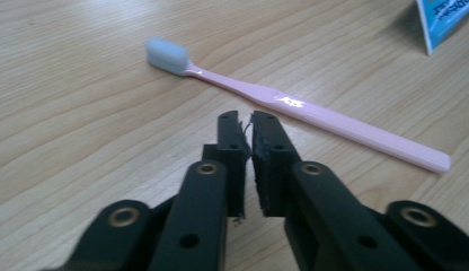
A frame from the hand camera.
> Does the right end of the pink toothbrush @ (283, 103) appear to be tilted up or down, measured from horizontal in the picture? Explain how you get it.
Ends: right (451, 166); left (144, 52)
Result: Down
